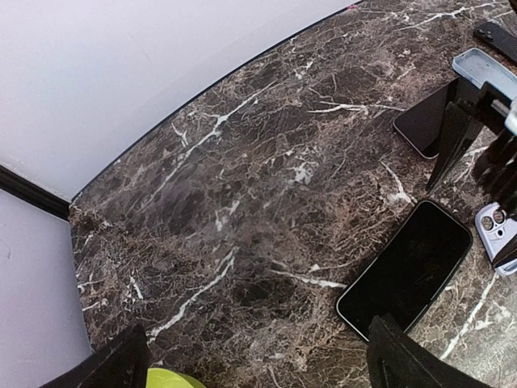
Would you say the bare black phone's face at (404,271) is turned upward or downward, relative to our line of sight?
Upward.
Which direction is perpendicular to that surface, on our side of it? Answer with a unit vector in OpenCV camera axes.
(-0.32, -0.40, -0.86)
